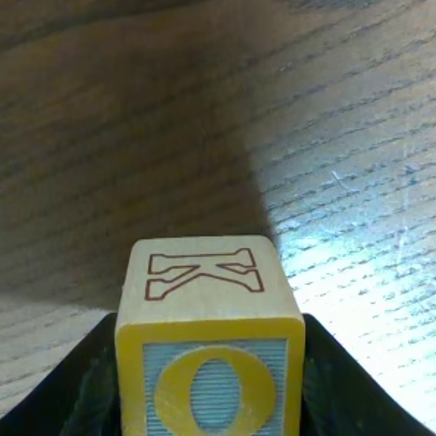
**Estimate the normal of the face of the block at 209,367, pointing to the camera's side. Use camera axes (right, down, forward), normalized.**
[0.07, 0.28, -0.96]

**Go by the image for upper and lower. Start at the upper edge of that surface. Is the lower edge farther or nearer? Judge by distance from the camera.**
farther

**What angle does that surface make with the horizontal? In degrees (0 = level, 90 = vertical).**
6°

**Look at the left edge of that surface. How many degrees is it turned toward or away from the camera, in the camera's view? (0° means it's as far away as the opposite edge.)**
toward the camera by 4°

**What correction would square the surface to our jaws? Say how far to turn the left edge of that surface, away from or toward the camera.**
turn it away from the camera by 2°

